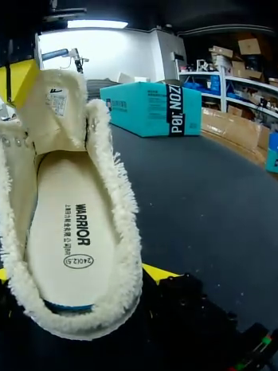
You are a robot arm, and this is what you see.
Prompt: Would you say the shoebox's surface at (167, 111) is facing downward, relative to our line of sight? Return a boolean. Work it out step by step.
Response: Normal (right, down, forward): x=0.44, y=0.50, z=-0.75
Result: True

